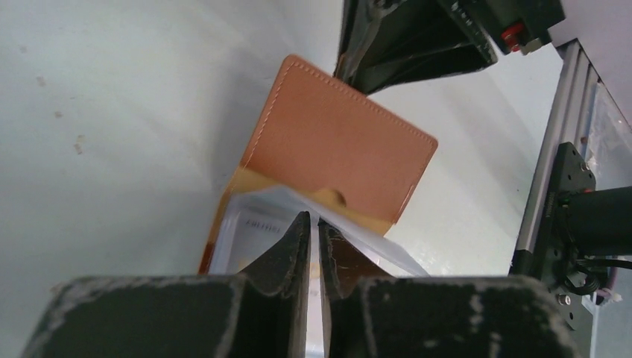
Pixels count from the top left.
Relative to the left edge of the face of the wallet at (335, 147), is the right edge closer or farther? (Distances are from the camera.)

farther

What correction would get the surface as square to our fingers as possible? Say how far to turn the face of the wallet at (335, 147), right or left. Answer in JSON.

{"turn": "left", "degrees": 20}

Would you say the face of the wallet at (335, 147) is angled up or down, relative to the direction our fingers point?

up

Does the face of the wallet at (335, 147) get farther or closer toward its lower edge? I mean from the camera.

farther

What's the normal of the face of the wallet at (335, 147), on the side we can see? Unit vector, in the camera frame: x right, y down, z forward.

[0.29, 0.28, -0.91]

